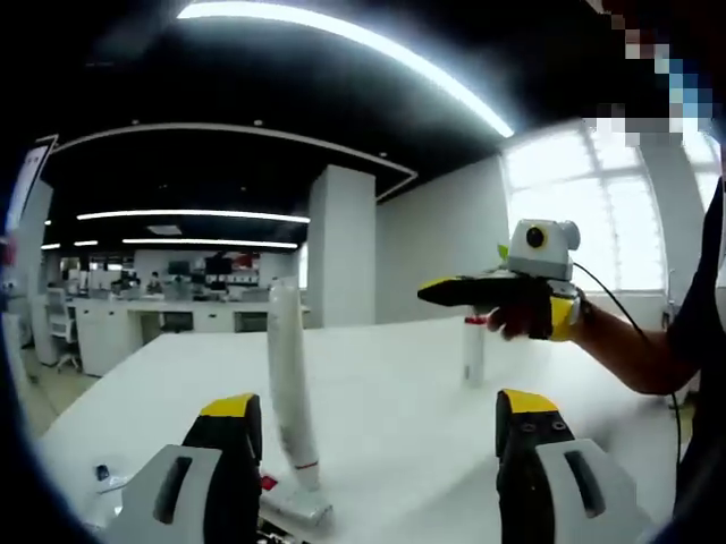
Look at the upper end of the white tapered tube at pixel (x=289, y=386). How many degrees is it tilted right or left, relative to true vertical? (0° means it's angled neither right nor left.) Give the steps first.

Ends: upper (x=283, y=279); lower (x=309, y=490)
Axis, lower to upper (right, down, forward): x=-0.01, y=-1.00, z=0.07
Up: x=0.01, y=-1.00, z=0.08
Result: 1° left

